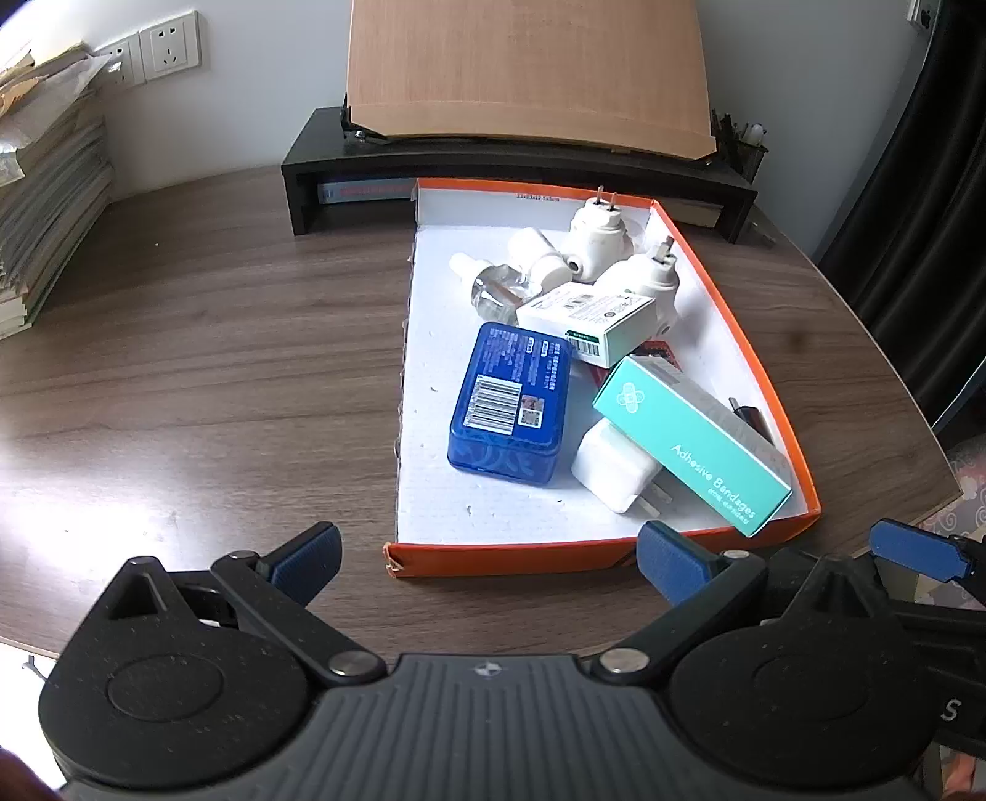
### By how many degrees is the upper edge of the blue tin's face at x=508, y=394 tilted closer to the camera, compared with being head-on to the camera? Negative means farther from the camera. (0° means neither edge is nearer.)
-38

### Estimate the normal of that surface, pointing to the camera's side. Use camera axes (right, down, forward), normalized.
(0.11, -0.60, -0.79)

